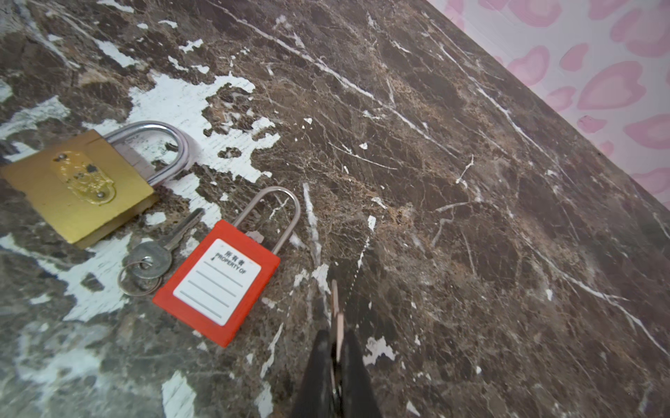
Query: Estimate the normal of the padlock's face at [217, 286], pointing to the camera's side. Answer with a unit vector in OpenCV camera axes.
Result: (0.35, -0.41, -0.84)
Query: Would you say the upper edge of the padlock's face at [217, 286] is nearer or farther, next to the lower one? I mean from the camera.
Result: farther
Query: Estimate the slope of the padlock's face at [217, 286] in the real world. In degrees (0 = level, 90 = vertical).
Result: 1°
